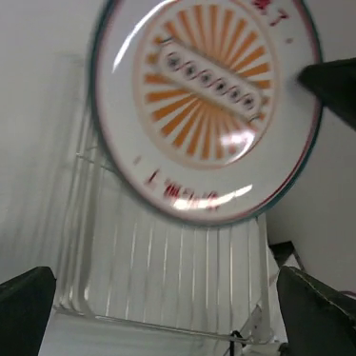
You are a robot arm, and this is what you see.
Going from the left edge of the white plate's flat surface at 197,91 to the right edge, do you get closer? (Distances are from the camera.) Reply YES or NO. NO
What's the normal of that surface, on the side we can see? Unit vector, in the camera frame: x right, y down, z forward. (0.38, 0.13, -0.92)
